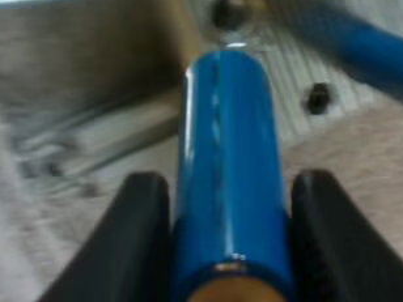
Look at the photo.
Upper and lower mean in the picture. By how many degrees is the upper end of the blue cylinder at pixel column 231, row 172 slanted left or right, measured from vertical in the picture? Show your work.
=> Ends: upper column 227, row 51; lower column 234, row 301
Result: 2° left.
